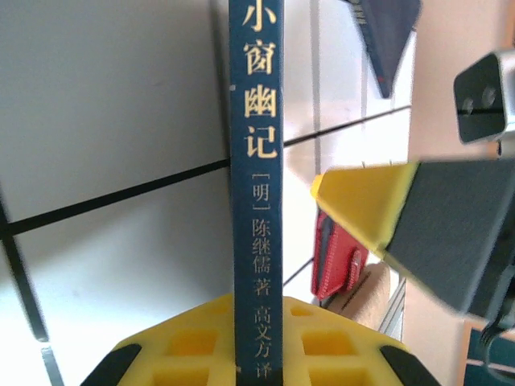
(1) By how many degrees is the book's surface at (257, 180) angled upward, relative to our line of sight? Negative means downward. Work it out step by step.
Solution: Normal (right, down, forward): [0.05, 0.08, -1.00]
Result: -2
